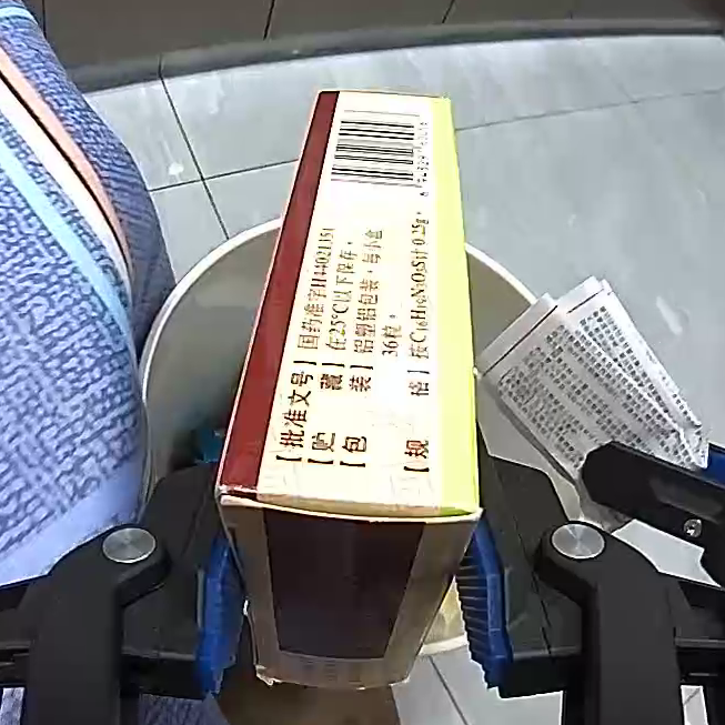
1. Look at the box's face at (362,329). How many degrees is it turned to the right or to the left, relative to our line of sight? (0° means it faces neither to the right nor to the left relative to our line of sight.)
6° right
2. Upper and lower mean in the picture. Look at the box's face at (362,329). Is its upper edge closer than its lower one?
no
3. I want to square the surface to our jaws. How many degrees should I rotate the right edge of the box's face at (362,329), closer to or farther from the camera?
turn it 3° closer to the camera
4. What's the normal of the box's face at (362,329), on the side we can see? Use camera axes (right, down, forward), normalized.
x=0.07, y=-0.65, z=-0.75
